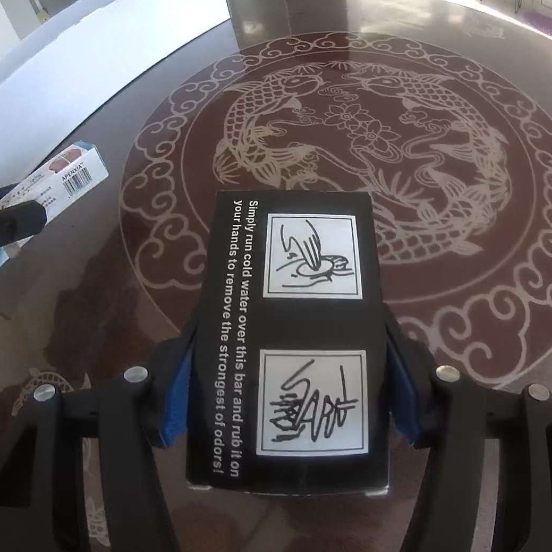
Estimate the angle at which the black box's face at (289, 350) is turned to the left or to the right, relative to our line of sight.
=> 0°
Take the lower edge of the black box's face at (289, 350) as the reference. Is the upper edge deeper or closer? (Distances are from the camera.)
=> deeper
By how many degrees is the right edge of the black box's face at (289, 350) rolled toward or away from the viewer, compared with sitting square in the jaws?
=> toward by 1°
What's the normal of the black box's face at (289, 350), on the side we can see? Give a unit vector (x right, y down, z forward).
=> [-0.04, -0.40, -0.92]
